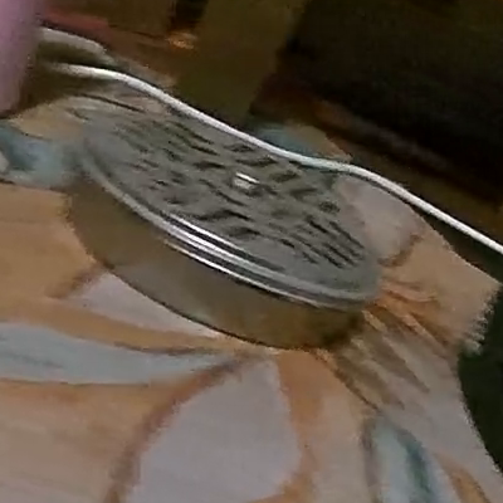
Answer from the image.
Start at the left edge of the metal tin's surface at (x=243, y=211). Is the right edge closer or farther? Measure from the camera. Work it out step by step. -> Normal (right, down, forward): (0.46, -0.77, -0.44)
Result: farther
